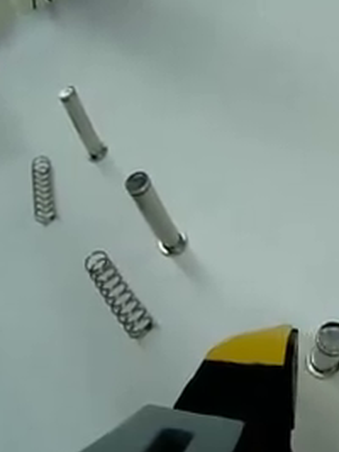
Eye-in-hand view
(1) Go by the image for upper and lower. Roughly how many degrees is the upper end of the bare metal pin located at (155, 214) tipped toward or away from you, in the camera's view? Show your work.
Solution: Ends: upper (132, 174); lower (179, 253)
Axis, lower to upper (right, down, forward): x=-0.29, y=-0.50, z=-0.81
Result: Toward me by 53 degrees.
